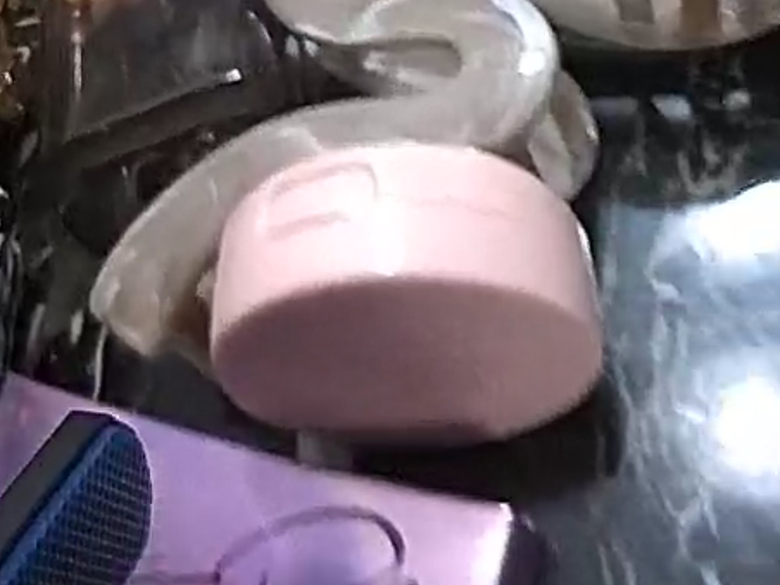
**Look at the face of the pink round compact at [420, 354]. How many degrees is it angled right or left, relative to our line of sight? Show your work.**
Normal (right, down, forward): (0.01, 0.84, -0.54)
Result: right by 3 deg

